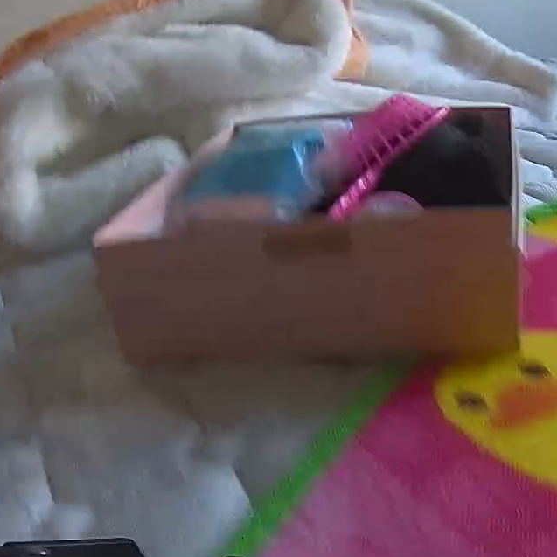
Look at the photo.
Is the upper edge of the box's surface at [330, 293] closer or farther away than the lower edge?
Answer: Closer
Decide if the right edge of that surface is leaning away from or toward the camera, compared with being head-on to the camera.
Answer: Toward the camera
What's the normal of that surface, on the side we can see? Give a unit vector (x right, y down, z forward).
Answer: [-0.29, 0.41, -0.86]
